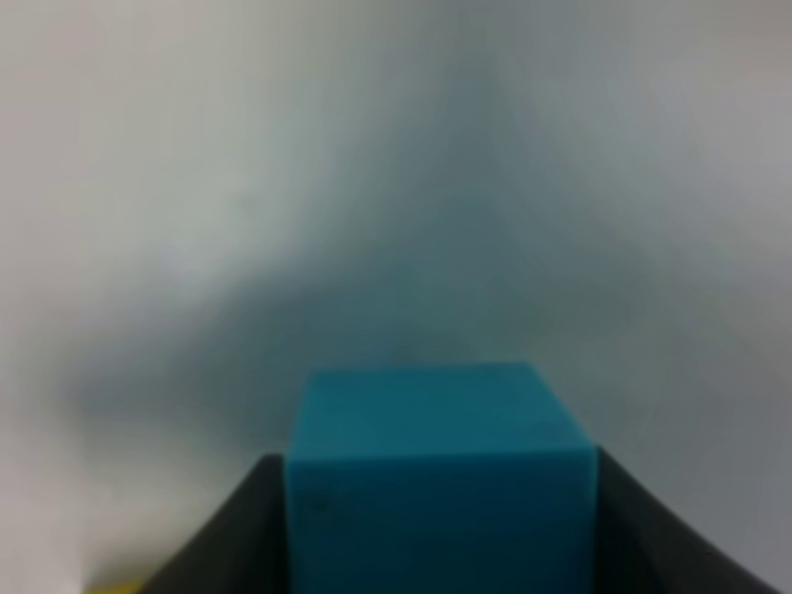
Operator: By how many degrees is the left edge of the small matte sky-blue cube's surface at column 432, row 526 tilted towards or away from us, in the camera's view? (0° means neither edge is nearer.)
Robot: 7 degrees towards
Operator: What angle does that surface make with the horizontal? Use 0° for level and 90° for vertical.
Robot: 7 degrees
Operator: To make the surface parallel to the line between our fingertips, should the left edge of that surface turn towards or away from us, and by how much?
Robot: Turn it 2 degrees away from us
